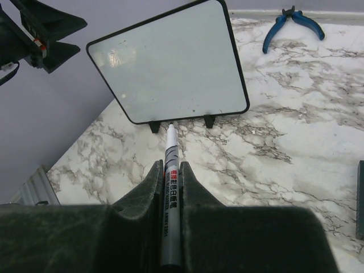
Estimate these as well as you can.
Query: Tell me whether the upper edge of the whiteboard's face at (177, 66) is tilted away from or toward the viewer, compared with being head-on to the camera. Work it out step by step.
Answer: Normal (right, down, forward): [-0.33, 0.67, -0.66]
Result: Toward the viewer.
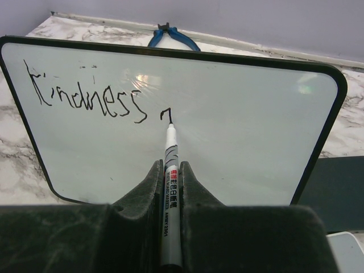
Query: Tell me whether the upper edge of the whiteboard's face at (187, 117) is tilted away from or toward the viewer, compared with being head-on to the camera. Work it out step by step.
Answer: Normal (right, down, forward): [-0.24, 0.52, -0.82]
Result: Toward the viewer.
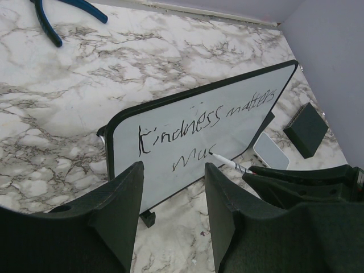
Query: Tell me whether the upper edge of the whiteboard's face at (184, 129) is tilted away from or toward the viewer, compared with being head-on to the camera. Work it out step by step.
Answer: Normal (right, down, forward): [0.61, 0.65, -0.46]
Result: Toward the viewer.
